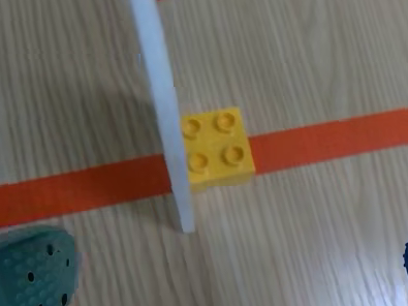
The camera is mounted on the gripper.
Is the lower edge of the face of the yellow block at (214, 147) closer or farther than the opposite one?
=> Closer.
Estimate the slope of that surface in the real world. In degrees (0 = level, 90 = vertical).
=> 4 deg.
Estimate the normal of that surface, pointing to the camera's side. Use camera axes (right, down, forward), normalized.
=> x=0.03, y=-0.28, z=-0.96
